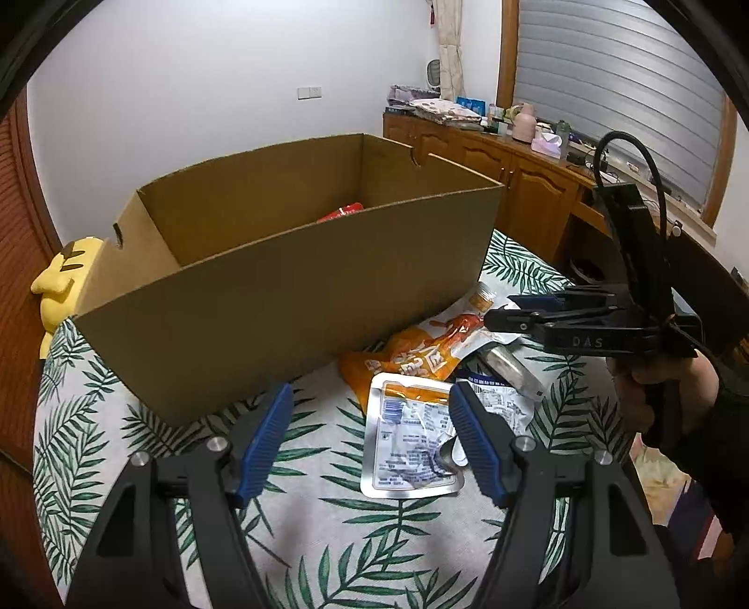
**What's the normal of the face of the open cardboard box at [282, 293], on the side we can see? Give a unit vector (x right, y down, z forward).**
(0.53, 0.62, -0.58)

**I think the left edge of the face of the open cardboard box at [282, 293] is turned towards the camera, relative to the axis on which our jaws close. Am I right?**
Yes.

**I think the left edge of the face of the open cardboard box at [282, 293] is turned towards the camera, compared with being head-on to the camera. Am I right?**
Yes.

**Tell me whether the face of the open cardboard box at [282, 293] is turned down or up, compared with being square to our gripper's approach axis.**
Down.

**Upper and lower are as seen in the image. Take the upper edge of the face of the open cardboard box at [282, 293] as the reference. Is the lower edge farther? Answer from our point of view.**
Yes.

